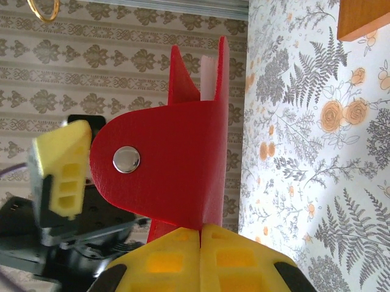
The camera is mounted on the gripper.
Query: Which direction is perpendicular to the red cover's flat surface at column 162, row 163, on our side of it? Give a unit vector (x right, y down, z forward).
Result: x=-0.08, y=-0.09, z=-0.99
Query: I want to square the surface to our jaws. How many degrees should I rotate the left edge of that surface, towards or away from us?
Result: turn it towards us by 4 deg
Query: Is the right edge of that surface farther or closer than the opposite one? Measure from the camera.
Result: closer
